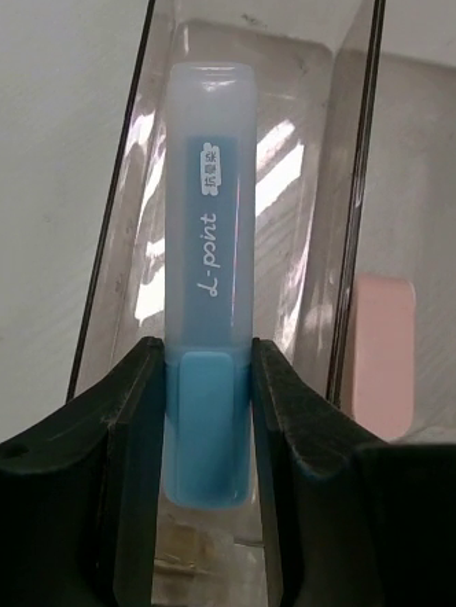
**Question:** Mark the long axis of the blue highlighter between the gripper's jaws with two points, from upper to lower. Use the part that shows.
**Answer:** 213,62 and 206,508

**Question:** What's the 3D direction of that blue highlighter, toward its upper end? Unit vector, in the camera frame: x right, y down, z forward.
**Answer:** x=0.02, y=-1.00, z=-0.03

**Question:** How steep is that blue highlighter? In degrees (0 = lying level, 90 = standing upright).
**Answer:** 10 degrees

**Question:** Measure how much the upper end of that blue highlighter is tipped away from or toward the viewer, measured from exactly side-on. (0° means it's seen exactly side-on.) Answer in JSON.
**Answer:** {"direction": "none", "degrees": 0}

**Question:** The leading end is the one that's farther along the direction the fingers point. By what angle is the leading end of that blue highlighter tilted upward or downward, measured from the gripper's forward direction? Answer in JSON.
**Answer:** {"direction": "up", "degrees": 39}

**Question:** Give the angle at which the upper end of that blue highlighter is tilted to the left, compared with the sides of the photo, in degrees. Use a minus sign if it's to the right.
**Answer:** -1

